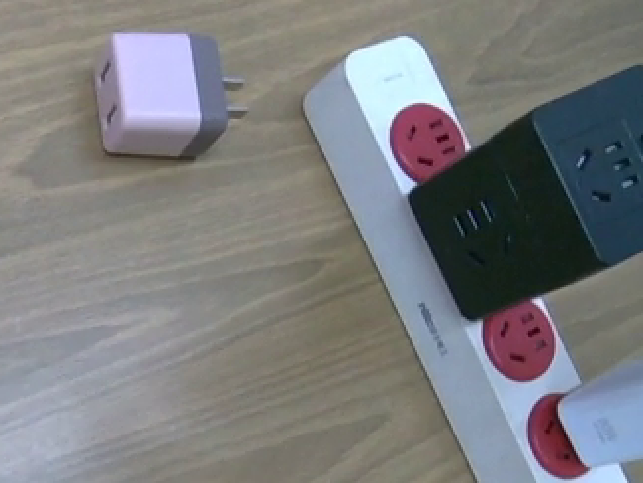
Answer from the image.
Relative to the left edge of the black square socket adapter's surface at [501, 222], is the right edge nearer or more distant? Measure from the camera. nearer
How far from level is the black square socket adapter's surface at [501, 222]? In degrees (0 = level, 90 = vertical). 88°
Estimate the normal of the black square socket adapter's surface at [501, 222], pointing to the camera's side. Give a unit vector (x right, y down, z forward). (-0.70, 0.28, -0.65)
